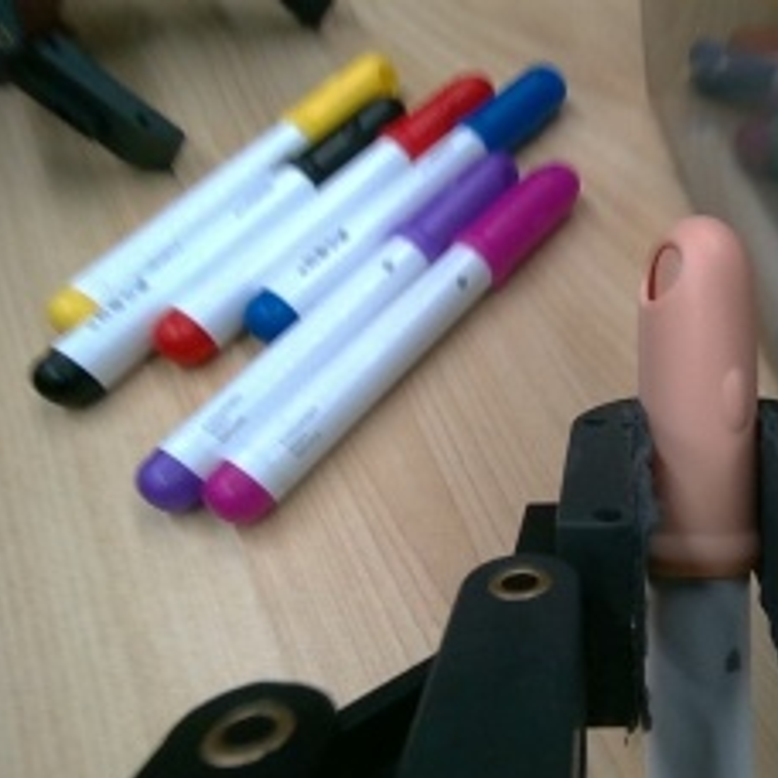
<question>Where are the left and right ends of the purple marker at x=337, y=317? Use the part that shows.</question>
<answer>x=144, y=494 and x=511, y=159</answer>
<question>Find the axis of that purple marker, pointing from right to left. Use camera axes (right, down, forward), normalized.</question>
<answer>x=-0.65, y=0.70, z=-0.31</answer>
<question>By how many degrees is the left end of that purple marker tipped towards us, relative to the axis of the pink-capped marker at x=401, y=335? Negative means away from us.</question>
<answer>0</answer>
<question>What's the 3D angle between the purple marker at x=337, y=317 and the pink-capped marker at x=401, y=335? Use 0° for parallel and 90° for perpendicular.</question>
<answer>0°</answer>
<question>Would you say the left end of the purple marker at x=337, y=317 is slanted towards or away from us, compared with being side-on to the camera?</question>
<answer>towards us</answer>
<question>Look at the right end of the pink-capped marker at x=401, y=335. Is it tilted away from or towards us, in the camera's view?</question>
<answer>away from us</answer>
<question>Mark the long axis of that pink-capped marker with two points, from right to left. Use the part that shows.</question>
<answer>x=570, y=170 and x=219, y=516</answer>
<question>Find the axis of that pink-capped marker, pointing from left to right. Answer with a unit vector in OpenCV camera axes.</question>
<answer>x=0.65, y=-0.70, z=0.31</answer>
